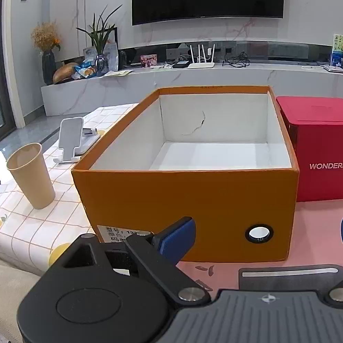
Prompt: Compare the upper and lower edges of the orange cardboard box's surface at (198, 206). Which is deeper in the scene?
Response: Lower.

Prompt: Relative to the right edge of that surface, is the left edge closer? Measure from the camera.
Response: No.

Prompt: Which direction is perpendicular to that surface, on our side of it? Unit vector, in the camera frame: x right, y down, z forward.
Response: (-0.24, 0.54, -0.81)

